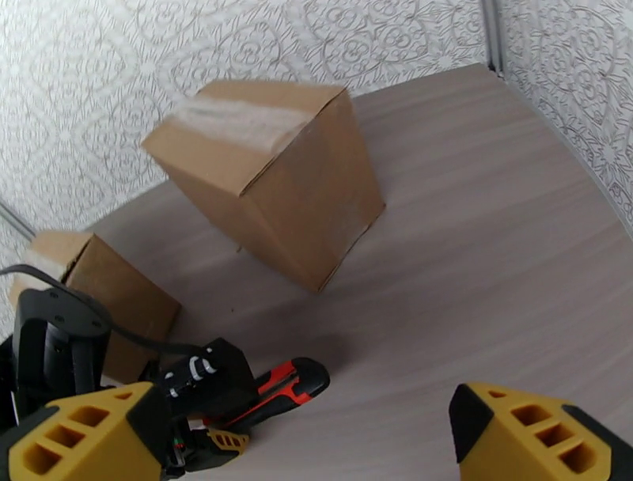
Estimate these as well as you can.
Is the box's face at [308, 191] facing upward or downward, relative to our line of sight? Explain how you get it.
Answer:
Normal (right, down, forward): (0.70, 0.39, -0.59)
Result: Down.
